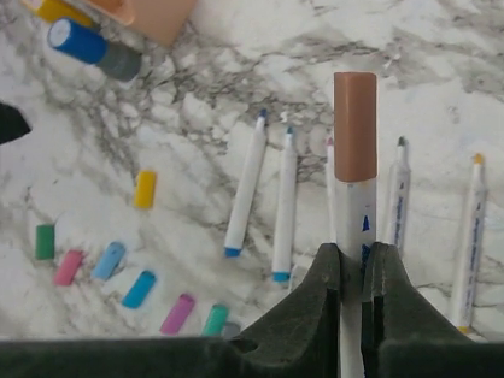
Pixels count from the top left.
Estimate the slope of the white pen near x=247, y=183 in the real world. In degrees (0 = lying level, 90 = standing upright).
1 degree

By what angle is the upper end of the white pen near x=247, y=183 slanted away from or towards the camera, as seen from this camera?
4 degrees away from the camera

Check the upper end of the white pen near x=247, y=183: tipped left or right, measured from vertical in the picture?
right

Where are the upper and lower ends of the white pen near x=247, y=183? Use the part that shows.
x=265, y=110 and x=230, y=257

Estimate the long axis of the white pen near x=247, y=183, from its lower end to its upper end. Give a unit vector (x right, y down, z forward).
x=0.23, y=-0.97, z=0.05

